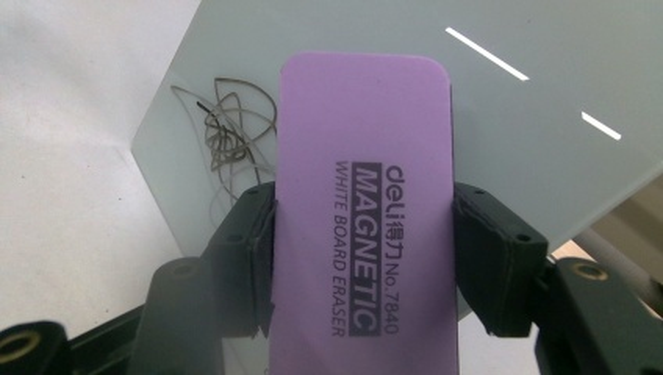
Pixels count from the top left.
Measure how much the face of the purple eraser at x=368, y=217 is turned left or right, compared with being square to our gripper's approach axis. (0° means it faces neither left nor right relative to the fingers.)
0 degrees.
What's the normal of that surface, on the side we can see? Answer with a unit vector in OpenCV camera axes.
[0.01, -0.12, -0.99]
